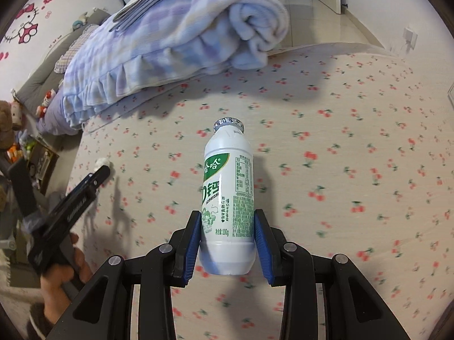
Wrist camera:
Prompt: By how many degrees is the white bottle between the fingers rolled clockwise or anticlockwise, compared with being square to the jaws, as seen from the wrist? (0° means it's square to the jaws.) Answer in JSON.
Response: {"direction": "clockwise", "degrees": 1}

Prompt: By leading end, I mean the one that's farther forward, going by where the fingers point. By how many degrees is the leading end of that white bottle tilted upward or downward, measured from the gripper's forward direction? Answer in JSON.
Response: {"direction": "up", "degrees": 52}

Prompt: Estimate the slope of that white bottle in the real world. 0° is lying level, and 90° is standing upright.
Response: 0 degrees

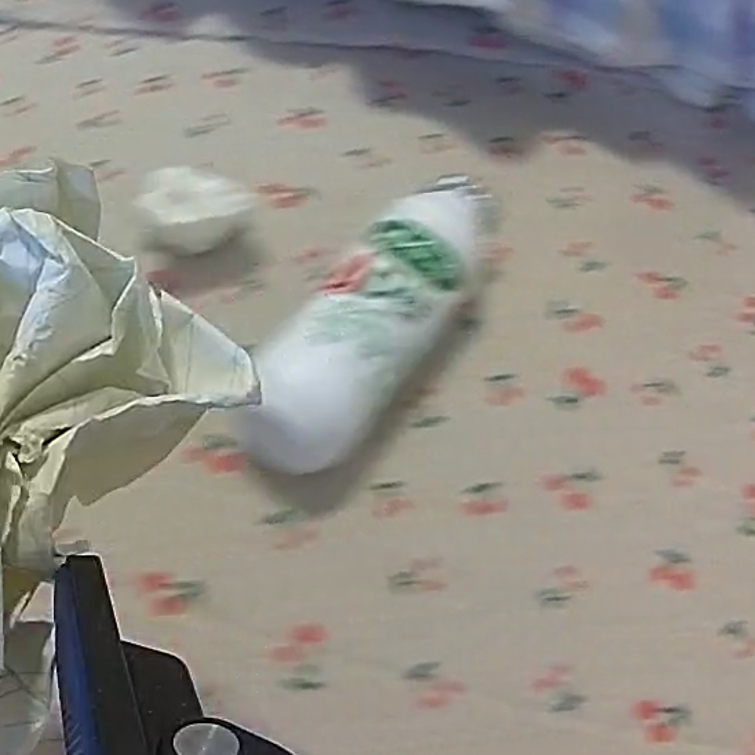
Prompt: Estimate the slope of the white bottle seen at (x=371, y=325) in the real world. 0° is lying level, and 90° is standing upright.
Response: 4 degrees

